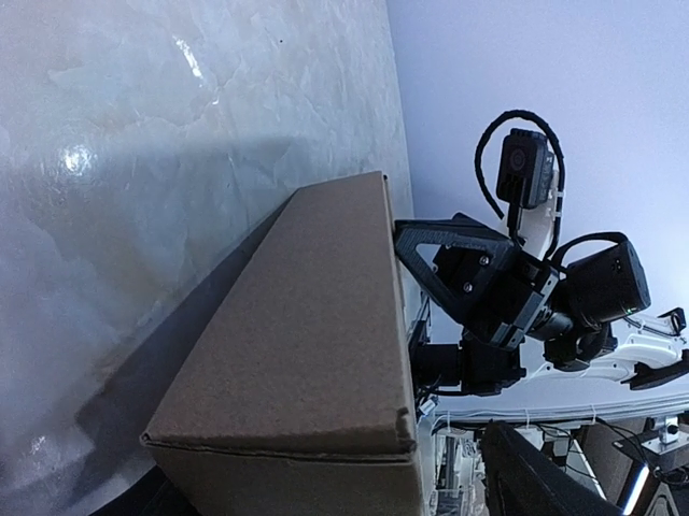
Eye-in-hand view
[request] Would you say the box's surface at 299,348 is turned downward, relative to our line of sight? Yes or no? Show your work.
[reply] Normal (right, down, forward): x=-0.19, y=-0.89, z=-0.40
Result: no
